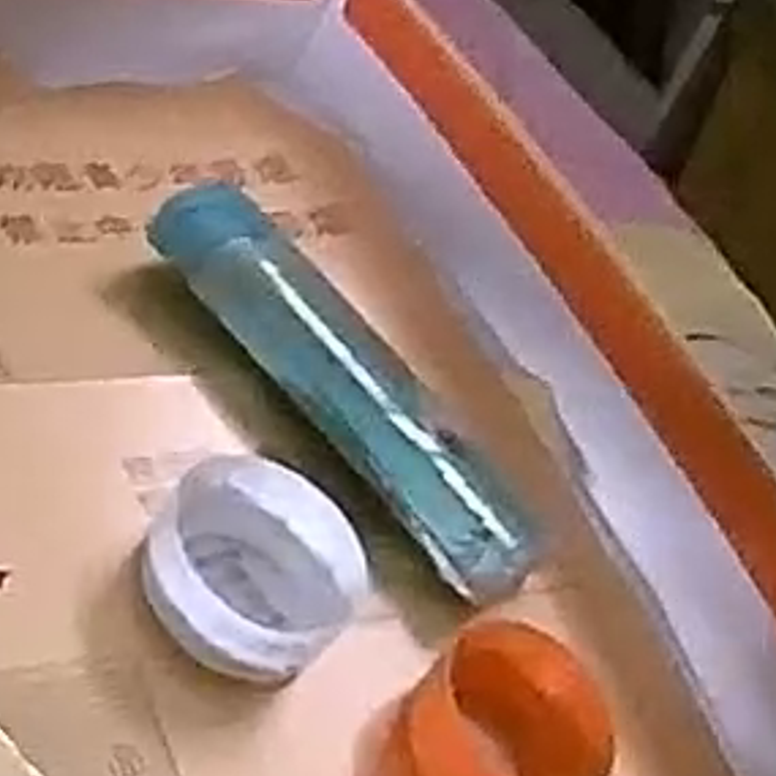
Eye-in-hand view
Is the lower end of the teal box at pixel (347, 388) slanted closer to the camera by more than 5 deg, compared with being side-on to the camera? Yes
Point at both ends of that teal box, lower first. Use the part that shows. (516, 589) and (170, 194)
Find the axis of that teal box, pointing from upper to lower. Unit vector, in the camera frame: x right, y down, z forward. (0.65, 0.71, -0.27)
